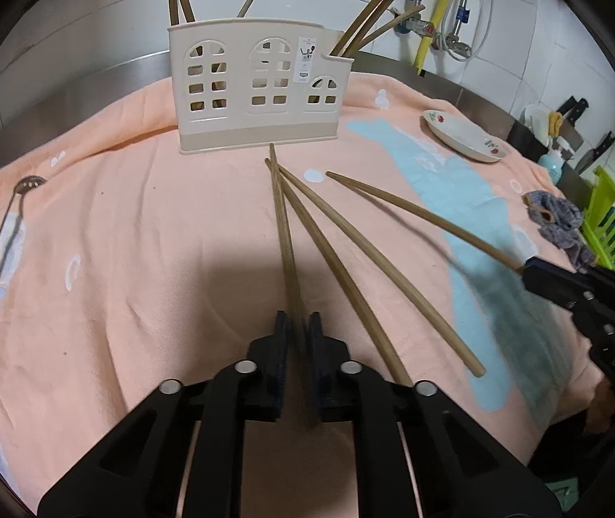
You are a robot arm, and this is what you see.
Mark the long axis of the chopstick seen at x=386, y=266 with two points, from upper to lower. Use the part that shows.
x=277, y=165 and x=482, y=375
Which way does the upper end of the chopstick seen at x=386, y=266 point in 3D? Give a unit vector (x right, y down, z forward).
(-0.59, -0.68, 0.44)
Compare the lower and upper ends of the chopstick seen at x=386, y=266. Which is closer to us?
the lower end
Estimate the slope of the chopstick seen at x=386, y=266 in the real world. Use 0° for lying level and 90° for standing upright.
0°
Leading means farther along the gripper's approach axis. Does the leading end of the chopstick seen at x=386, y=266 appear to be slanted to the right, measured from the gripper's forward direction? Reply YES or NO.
NO
